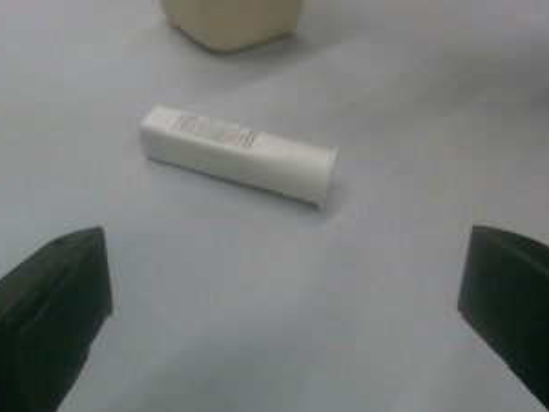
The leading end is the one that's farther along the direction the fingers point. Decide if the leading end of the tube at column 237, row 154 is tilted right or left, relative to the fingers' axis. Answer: Left.
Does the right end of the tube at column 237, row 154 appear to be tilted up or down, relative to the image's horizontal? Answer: Down.
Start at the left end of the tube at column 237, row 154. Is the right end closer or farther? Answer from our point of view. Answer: Closer.
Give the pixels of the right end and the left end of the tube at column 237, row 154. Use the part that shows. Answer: column 331, row 182 and column 139, row 126
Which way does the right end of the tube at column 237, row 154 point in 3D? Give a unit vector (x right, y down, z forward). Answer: (0.94, 0.30, -0.16)
